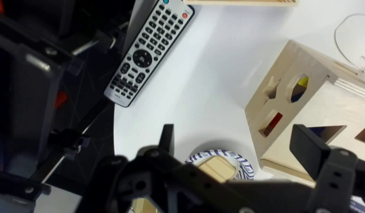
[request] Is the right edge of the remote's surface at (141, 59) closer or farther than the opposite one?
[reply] Closer
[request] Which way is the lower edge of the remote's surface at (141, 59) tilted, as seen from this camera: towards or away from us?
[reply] Away from us
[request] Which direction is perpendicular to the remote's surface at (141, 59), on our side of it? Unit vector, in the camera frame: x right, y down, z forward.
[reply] x=-0.14, y=0.42, z=-0.90
